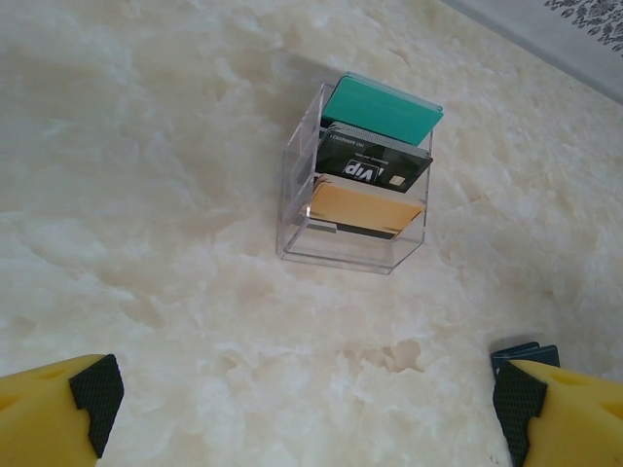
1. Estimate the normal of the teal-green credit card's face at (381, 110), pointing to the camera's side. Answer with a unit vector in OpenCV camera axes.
x=0.16, y=0.79, z=-0.59
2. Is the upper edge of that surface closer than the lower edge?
Yep.
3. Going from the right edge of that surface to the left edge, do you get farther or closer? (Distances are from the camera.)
Closer.
